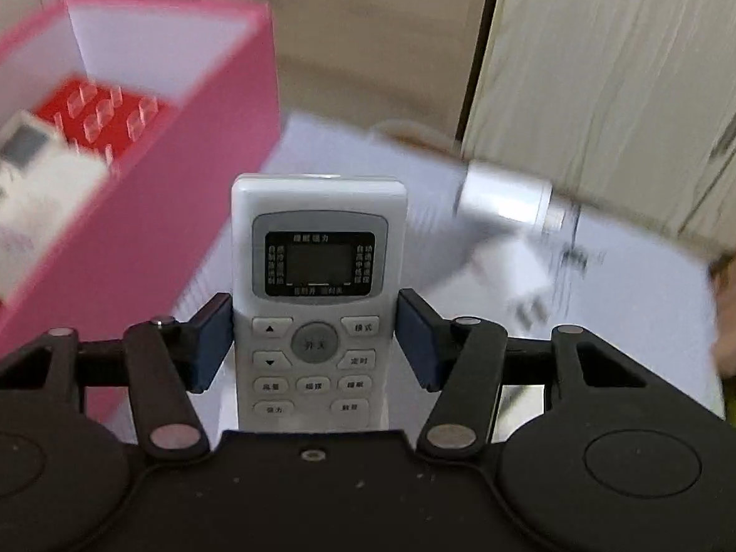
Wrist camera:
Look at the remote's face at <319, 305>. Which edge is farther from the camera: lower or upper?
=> Lower
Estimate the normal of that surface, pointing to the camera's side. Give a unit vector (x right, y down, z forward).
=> (0.18, 0.31, -0.93)
